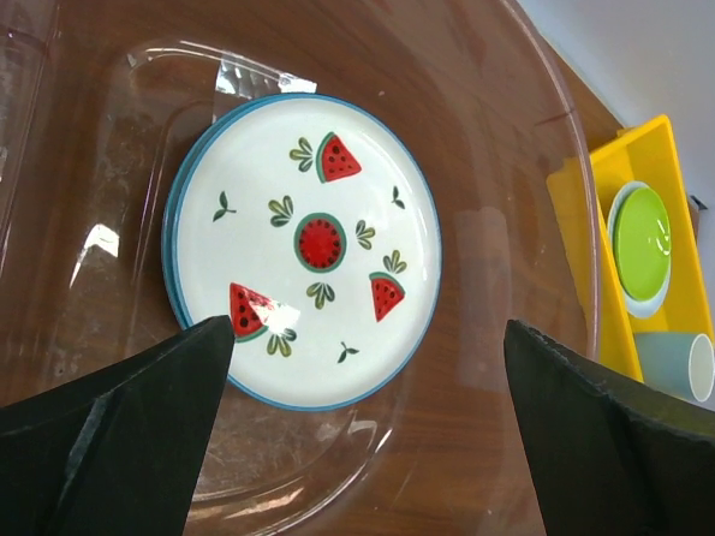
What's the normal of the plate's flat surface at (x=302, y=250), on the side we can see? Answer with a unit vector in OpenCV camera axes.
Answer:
[0.59, -0.02, -0.81]
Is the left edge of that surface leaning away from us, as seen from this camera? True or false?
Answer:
false
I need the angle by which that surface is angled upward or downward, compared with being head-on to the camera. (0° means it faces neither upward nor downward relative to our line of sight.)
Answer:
3 degrees upward
